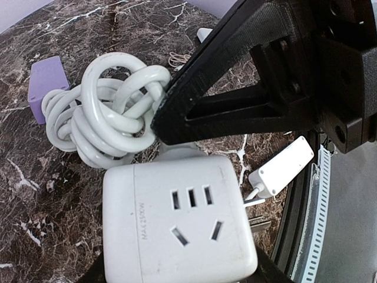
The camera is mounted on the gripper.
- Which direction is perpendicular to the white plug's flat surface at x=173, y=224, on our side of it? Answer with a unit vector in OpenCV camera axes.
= (0.05, -0.58, -0.81)
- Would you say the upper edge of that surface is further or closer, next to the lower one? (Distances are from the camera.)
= further
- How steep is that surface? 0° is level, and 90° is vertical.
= 17 degrees
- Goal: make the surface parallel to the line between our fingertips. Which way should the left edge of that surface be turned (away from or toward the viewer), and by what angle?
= turn it 3 degrees away from the viewer
